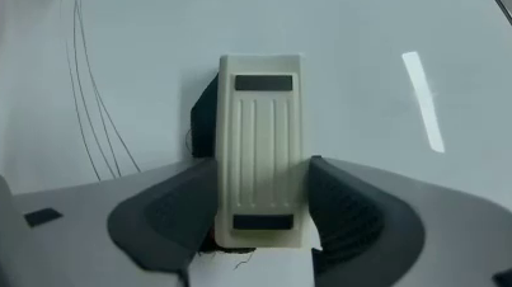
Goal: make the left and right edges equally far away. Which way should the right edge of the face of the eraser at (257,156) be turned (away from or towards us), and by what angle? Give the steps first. Normal (right, down, forward): x=-0.06, y=0.11, z=-0.99
Result: Turn it 3° away from us.
